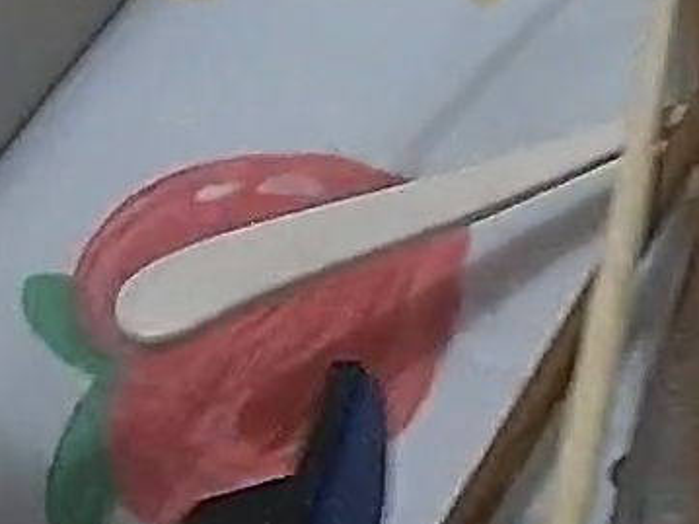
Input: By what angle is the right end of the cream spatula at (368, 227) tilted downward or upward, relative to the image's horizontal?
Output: 18° up
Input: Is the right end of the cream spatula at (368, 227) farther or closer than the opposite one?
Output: farther
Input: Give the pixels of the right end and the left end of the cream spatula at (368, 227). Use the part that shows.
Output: (626, 140) and (111, 312)
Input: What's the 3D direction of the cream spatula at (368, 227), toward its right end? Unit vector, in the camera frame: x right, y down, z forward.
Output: (0.88, -0.30, 0.38)
